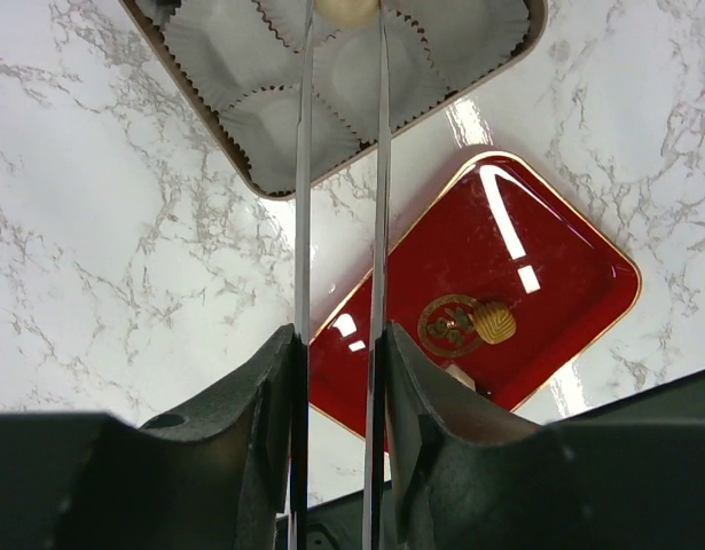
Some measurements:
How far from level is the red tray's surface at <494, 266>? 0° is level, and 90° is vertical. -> 1°
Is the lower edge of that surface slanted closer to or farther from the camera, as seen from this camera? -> Farther
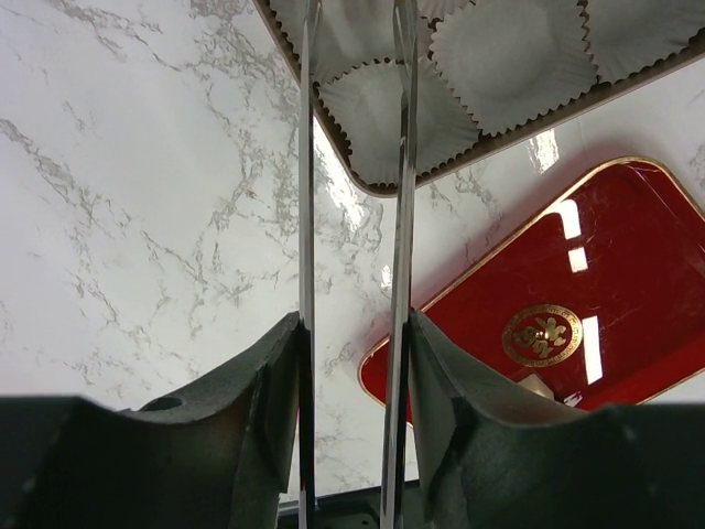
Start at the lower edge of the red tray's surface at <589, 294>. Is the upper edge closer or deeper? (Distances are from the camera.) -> Closer
